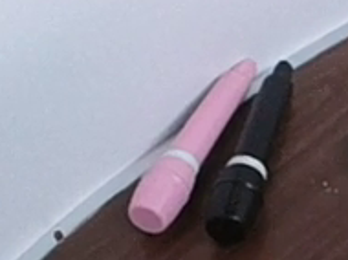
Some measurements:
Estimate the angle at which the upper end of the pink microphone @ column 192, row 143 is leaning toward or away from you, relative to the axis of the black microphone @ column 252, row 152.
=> toward me by 3 deg
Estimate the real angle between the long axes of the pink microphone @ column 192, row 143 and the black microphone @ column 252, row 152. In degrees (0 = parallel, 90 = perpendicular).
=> 6 deg
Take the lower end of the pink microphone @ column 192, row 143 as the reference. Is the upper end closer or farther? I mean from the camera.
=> farther
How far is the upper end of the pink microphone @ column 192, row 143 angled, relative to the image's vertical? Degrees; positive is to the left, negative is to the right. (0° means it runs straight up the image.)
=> -33
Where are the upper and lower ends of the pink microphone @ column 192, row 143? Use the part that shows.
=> column 250, row 60 and column 140, row 229
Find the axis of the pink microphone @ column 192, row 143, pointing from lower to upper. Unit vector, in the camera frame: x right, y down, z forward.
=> x=0.40, y=-0.58, z=0.71
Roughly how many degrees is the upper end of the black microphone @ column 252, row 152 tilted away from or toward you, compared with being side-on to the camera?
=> away from me by 50 deg
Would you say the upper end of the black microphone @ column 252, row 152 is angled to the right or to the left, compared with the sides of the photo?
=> to the right
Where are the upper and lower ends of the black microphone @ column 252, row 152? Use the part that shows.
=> column 288, row 62 and column 221, row 244
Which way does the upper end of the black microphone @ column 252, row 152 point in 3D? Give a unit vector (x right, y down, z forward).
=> x=0.30, y=-0.60, z=0.74
